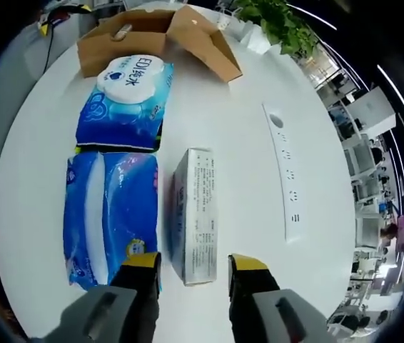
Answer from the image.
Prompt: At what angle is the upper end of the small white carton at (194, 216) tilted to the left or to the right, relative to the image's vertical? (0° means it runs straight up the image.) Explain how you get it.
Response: Ends: upper (194, 148); lower (194, 284)
Result: 0°

